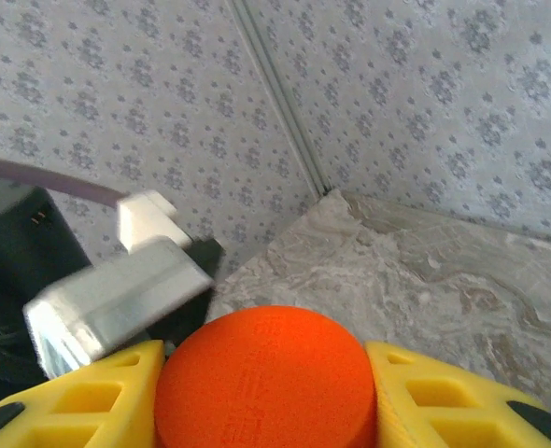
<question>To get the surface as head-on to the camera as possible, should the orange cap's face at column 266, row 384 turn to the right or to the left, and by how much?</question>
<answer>turn it to the right by 4 deg</answer>
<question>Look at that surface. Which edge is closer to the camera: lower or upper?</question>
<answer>the lower edge</answer>
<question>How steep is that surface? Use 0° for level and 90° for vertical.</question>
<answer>21 deg</answer>
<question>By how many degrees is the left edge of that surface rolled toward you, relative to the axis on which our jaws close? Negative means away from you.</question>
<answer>-3</answer>
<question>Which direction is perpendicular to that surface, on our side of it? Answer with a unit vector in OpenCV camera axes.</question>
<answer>x=-0.05, y=-0.85, z=-0.53</answer>
